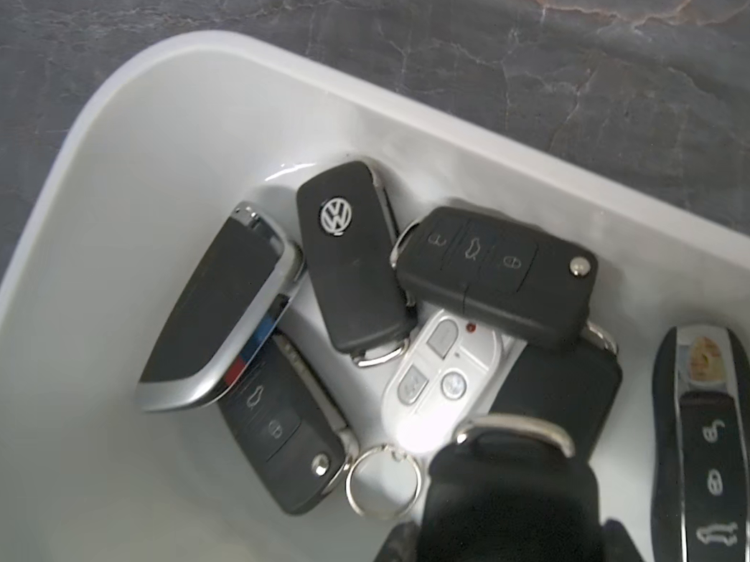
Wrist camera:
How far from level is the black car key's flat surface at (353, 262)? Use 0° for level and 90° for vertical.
2 degrees

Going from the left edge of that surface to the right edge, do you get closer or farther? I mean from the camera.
Closer

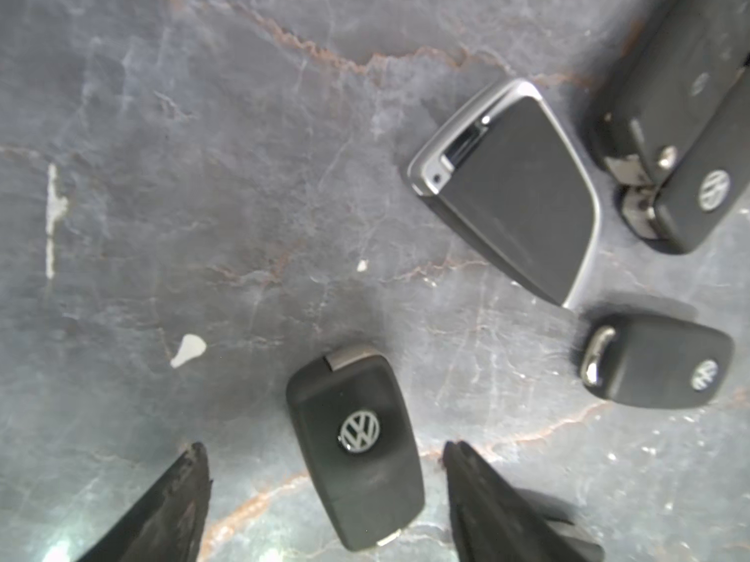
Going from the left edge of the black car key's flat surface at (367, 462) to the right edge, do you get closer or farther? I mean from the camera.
Farther

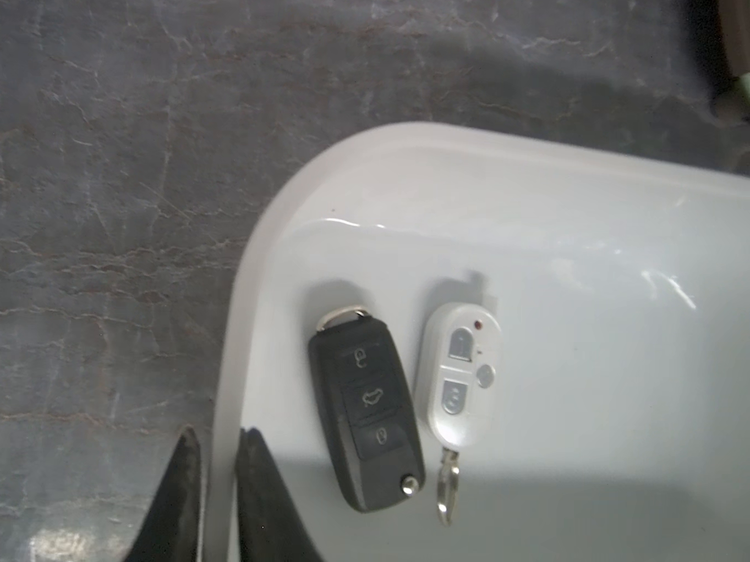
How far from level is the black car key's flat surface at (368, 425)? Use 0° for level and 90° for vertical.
3 degrees

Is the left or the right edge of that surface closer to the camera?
Left

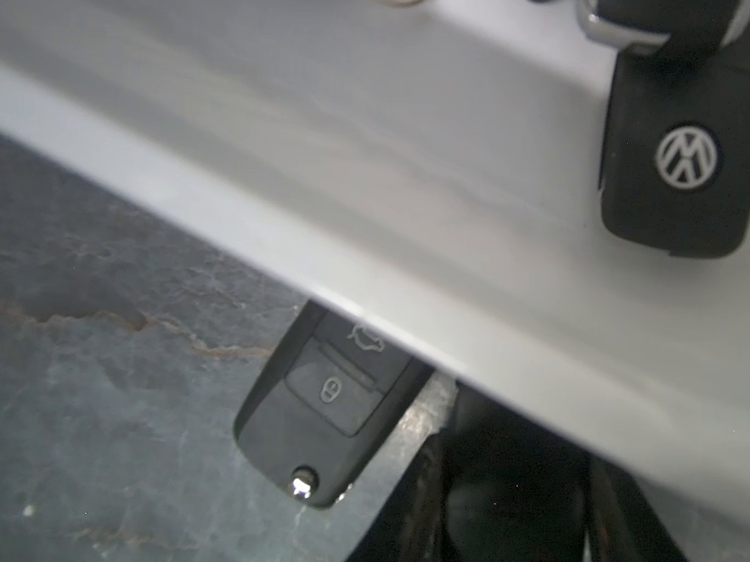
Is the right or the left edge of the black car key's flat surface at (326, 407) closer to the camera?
Right

